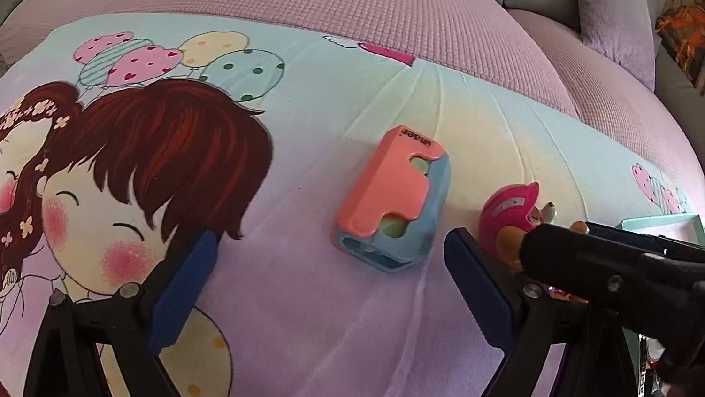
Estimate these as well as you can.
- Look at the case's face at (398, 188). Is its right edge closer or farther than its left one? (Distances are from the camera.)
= farther
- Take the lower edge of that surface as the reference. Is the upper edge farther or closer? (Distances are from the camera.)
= farther
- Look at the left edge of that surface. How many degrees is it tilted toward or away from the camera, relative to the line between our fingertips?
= toward by 7°
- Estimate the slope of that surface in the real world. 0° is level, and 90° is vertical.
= 1°
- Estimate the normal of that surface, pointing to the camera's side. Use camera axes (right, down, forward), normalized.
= (0.21, -0.49, -0.85)
